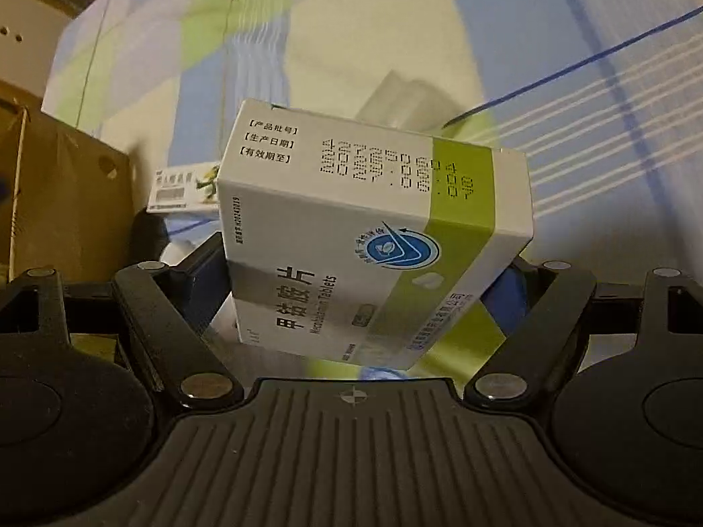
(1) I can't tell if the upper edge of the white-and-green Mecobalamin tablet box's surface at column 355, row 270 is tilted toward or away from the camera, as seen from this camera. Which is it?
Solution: toward the camera
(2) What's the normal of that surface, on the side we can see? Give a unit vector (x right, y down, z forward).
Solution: (-0.15, 0.85, -0.50)
